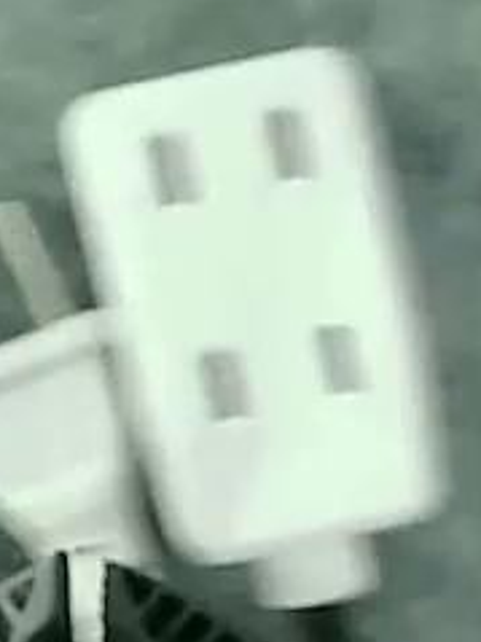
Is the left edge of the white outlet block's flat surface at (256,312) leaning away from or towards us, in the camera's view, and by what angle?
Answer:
4° towards
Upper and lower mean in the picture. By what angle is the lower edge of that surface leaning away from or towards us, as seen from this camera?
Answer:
5° away
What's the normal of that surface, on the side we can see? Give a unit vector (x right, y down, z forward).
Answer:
[0.05, 0.10, -0.99]
